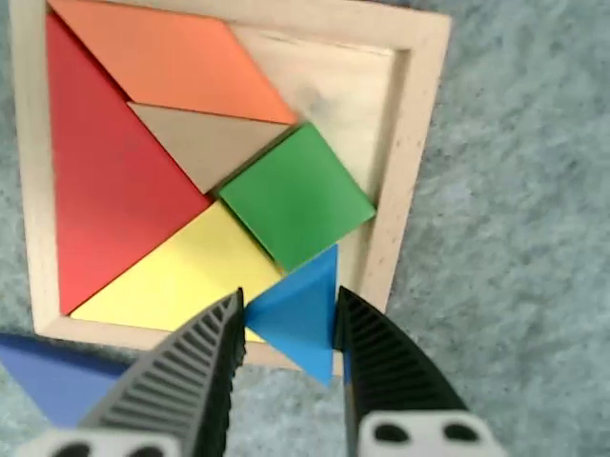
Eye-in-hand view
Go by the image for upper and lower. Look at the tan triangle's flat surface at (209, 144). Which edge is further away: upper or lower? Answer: lower
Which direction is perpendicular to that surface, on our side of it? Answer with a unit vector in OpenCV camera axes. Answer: [0.05, 0.46, -0.89]
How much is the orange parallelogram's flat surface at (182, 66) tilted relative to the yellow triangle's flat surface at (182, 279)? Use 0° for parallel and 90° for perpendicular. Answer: 4 deg
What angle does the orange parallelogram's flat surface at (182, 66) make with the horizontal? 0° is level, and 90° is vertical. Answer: 5 deg
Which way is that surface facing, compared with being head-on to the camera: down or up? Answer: down
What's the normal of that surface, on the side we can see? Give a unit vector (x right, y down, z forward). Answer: [0.03, 0.51, -0.86]
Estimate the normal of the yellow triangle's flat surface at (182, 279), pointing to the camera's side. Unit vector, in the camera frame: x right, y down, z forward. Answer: [0.04, 0.44, -0.90]
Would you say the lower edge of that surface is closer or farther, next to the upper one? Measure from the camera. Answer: farther
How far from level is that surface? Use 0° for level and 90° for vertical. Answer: 2 deg
